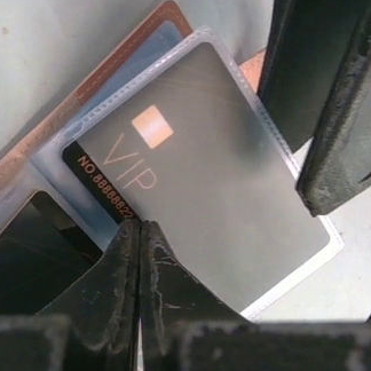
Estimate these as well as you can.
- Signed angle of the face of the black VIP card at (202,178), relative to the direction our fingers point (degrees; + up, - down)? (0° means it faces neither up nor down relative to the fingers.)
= 36
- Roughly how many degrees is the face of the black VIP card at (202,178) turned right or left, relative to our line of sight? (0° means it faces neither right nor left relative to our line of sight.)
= 20° right
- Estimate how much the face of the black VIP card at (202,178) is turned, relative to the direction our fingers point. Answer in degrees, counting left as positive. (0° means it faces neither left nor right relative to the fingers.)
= -16
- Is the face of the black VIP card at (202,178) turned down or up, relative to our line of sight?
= Down
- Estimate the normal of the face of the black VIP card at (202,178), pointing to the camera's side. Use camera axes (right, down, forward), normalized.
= x=0.30, y=0.27, z=-0.91
